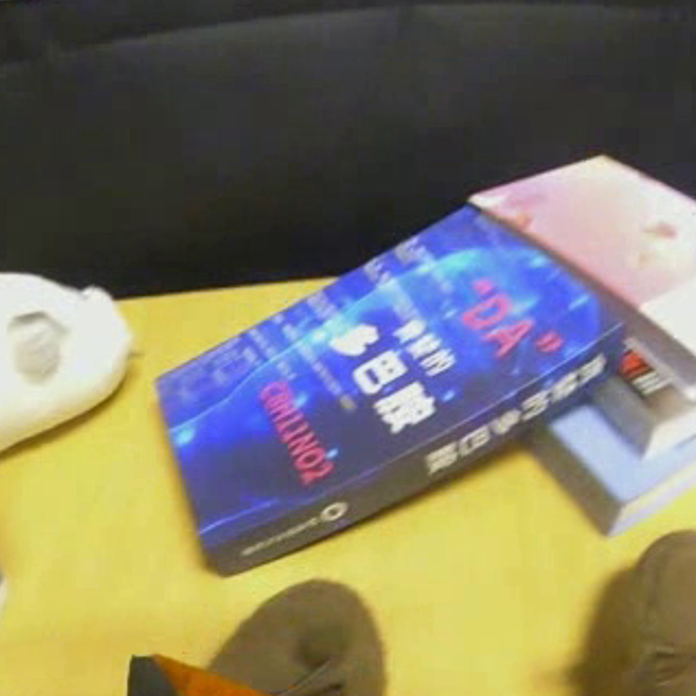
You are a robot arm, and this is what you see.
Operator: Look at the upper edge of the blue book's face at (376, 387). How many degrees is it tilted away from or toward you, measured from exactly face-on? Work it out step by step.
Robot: Normal (right, down, forward): [-0.30, -0.69, -0.66]
Result: 43 deg away from me
